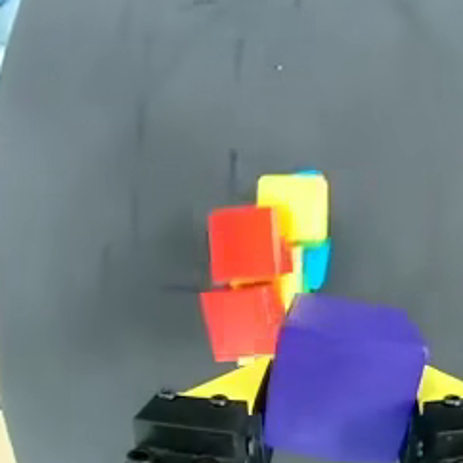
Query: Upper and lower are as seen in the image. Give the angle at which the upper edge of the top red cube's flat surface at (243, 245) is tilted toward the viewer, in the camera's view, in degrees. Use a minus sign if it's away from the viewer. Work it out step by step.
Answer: Normal (right, down, forward): [-0.32, 0.02, -0.95]
Result: 3
